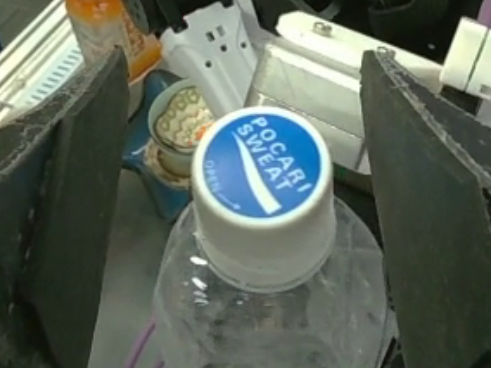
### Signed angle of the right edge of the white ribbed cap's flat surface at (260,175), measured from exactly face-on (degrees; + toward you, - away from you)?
2

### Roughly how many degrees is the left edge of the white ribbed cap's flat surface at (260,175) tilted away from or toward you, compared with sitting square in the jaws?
2 deg away

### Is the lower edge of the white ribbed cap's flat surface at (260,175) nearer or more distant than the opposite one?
nearer

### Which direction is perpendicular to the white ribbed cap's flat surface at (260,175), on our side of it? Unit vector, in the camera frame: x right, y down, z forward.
(-0.05, -0.46, -0.89)

